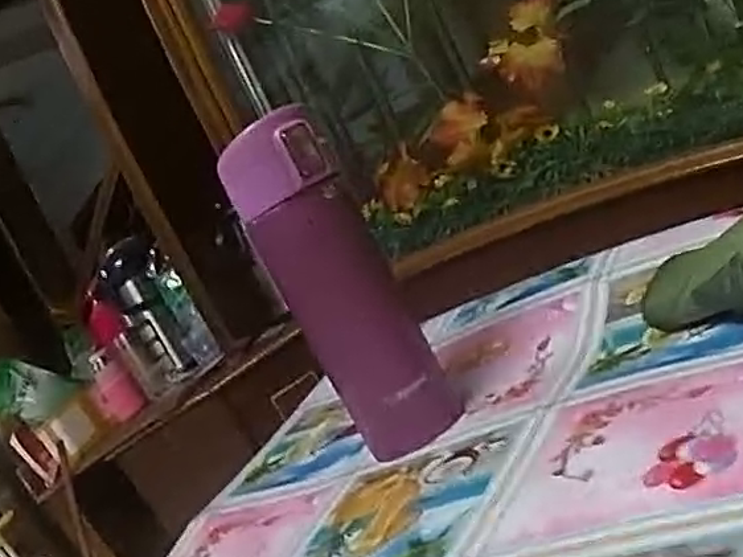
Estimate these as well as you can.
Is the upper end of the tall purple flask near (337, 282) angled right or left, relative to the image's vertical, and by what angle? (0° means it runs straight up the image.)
28° left
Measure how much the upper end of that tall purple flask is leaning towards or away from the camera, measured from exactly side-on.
7° towards
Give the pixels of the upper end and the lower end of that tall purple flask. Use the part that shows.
(255, 122) and (426, 444)
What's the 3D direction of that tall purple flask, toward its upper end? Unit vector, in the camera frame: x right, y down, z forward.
x=-0.47, y=-0.87, z=-0.14
